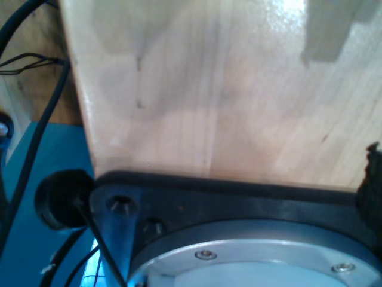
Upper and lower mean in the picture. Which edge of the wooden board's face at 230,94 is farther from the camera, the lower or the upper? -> the lower edge
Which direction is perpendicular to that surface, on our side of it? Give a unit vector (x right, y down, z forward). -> x=-0.06, y=0.70, z=-0.72
